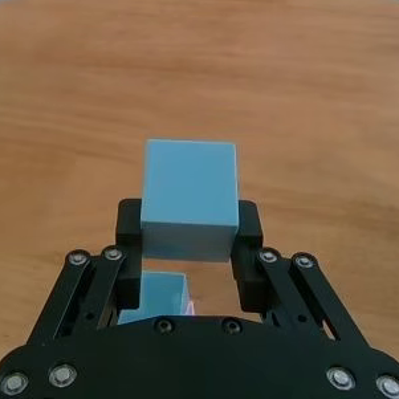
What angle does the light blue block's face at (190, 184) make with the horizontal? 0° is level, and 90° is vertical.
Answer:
11 deg
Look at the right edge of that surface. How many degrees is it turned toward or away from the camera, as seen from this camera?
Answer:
5 deg away from the camera
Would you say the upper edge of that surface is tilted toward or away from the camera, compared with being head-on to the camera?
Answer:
away from the camera
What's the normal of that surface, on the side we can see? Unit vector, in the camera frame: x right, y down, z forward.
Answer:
[0.10, -0.47, -0.88]
